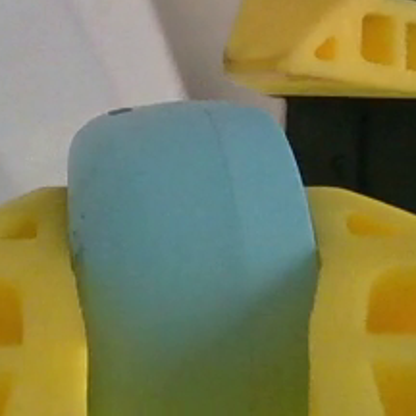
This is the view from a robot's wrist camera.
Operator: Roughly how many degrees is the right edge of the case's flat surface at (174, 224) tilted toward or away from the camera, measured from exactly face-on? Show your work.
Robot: Normal (right, down, forward): x=-0.03, y=-0.65, z=-0.76
Result: 5 deg toward
